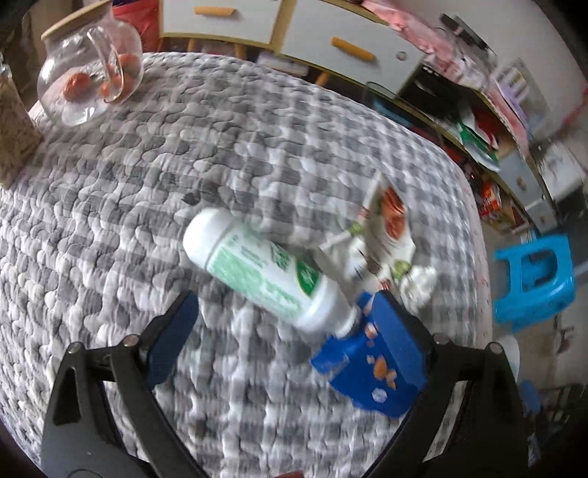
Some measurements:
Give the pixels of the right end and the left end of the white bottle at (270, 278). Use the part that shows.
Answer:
(354, 328) and (189, 223)
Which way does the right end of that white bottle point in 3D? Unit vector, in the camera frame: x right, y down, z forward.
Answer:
[0.84, 0.54, 0.06]
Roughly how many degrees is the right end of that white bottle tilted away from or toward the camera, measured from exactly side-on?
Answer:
5° away.
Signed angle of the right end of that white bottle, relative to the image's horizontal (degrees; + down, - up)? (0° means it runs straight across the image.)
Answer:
33
